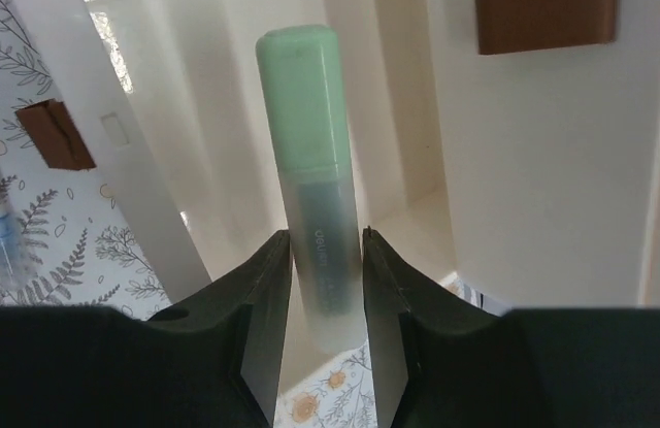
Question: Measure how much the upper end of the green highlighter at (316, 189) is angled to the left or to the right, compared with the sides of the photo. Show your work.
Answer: Ends: upper (294, 27); lower (339, 351)
Result: 8 degrees left

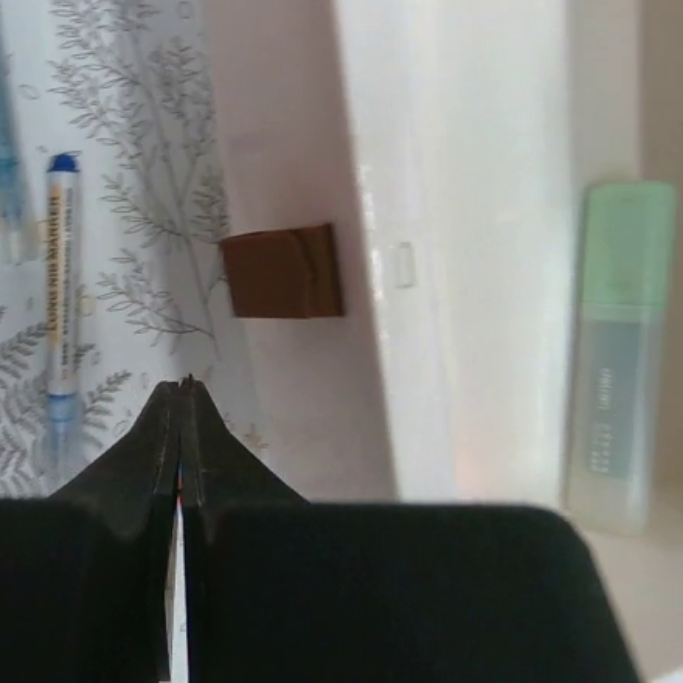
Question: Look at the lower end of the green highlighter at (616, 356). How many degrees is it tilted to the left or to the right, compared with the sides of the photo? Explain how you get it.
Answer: Ends: lower (604, 530); upper (628, 183)
Result: 4 degrees left

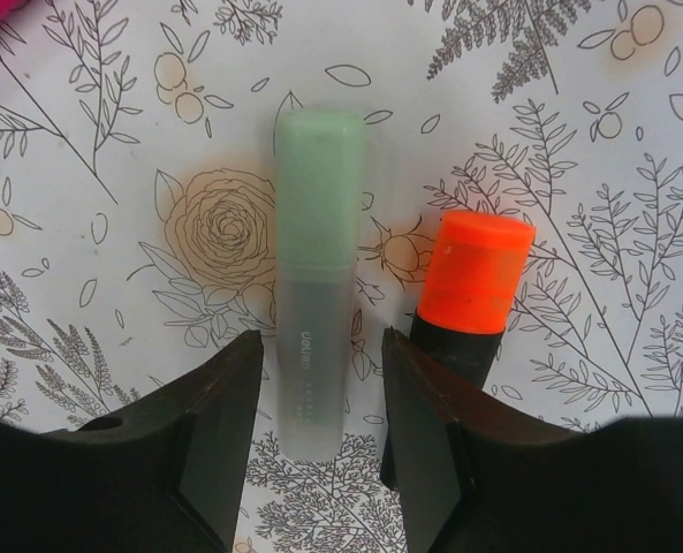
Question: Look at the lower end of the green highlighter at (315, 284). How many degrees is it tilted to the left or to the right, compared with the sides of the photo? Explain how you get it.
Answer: Ends: lower (313, 461); upper (317, 109)
Result: 1 degree left

